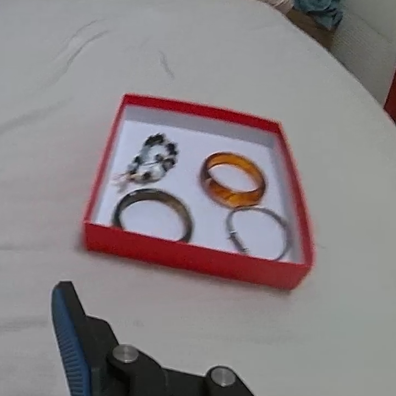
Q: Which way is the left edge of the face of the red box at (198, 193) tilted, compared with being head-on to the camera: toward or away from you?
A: toward me
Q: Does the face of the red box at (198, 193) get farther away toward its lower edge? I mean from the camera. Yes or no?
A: no
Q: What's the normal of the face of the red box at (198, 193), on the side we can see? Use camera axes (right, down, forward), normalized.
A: x=0.22, y=-0.67, z=-0.71
